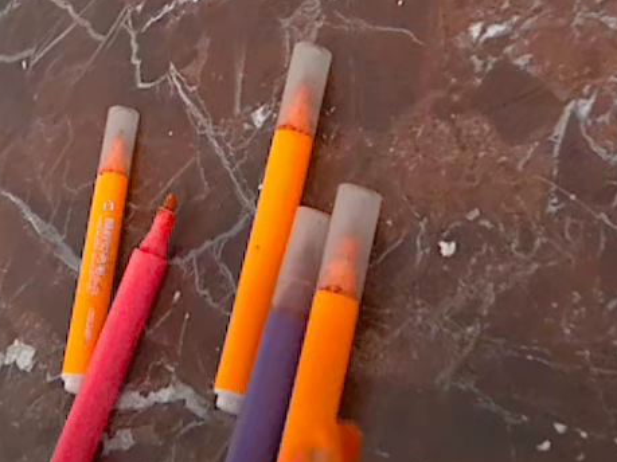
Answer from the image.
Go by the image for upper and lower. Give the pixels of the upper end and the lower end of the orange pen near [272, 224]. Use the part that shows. [317, 45] and [225, 411]
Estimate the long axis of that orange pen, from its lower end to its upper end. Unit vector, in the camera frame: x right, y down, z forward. x=0.24, y=-0.93, z=0.26
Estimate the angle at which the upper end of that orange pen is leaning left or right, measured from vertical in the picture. right by 14°
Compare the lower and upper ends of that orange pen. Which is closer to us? the lower end
